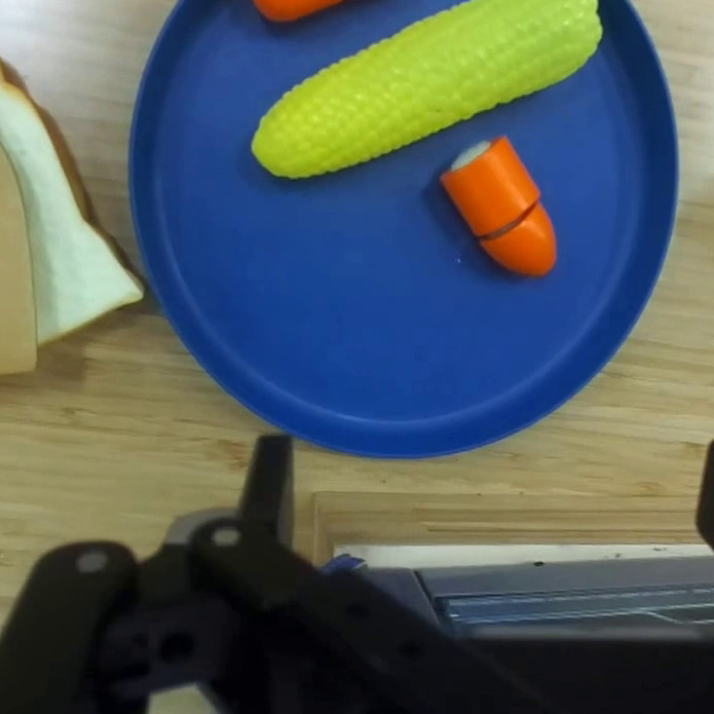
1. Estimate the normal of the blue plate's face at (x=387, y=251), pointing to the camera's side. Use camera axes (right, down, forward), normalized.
x=0.17, y=0.18, z=-0.97
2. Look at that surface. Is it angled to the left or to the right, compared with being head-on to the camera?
right
